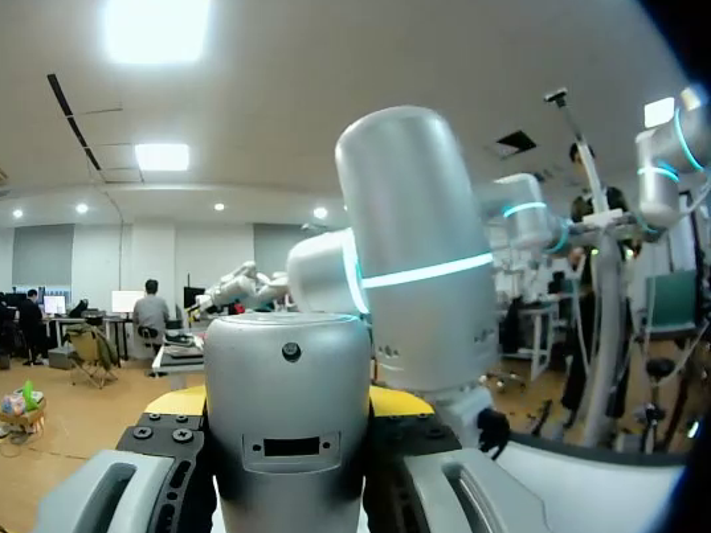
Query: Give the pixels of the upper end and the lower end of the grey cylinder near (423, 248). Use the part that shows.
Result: (384, 110) and (439, 390)
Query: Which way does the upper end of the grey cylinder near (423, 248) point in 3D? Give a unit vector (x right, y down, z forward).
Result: (-0.18, -0.98, 0.03)
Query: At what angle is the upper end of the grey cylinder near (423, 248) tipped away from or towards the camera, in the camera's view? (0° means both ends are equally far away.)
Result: away by 4 degrees
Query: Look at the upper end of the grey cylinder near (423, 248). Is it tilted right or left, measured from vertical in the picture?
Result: left
